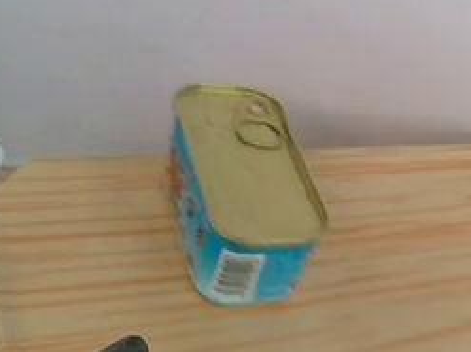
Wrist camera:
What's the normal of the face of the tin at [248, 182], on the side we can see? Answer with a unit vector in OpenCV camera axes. [0.24, -0.70, -0.67]
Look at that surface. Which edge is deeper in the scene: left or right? right
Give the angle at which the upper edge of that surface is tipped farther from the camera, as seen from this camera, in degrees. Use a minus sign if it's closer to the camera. 46
